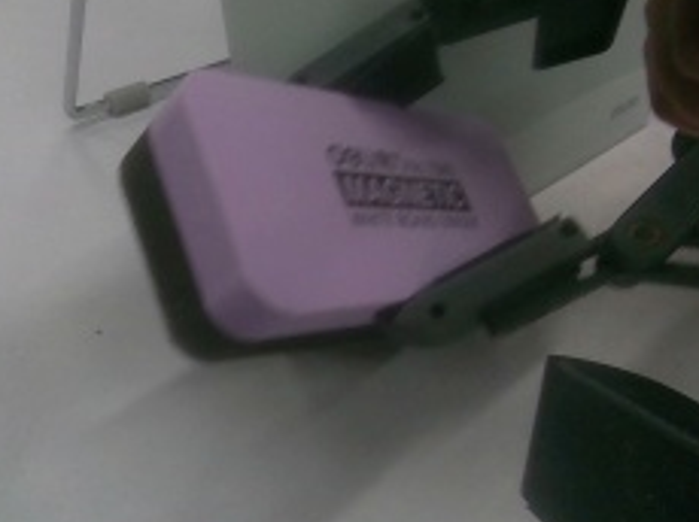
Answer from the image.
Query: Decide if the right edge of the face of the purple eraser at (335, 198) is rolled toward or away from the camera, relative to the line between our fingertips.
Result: away from the camera
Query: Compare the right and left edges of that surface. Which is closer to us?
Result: the left edge
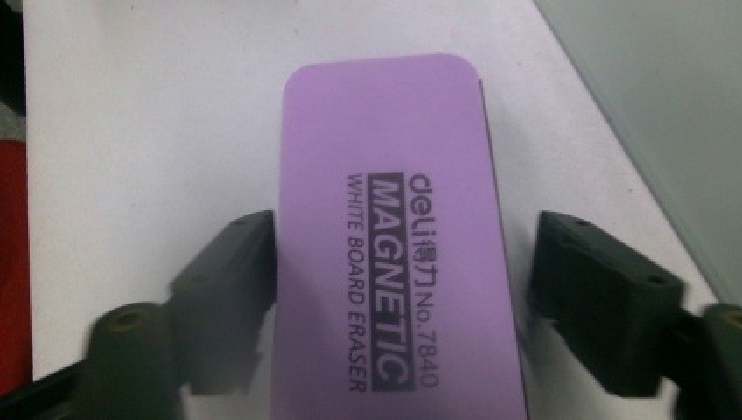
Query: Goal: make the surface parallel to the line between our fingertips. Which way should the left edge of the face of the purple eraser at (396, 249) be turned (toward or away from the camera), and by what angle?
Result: turn it toward the camera by 7 degrees
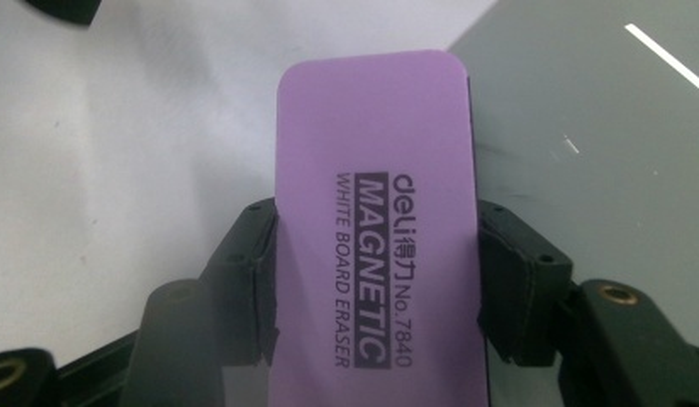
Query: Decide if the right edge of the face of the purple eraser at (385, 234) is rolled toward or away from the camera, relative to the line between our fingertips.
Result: toward the camera
